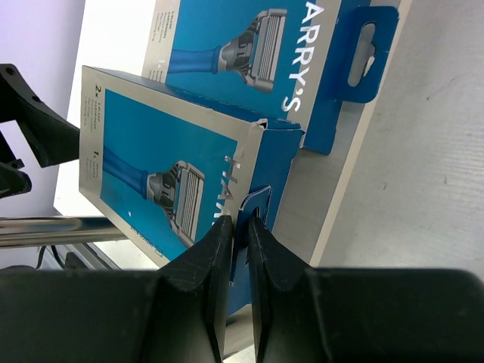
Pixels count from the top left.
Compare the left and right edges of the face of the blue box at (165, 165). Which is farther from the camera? the left edge
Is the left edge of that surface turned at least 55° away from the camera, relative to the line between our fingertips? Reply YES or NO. NO
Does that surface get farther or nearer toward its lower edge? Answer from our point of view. farther
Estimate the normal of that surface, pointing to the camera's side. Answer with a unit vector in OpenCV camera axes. (-0.65, 0.12, -0.75)
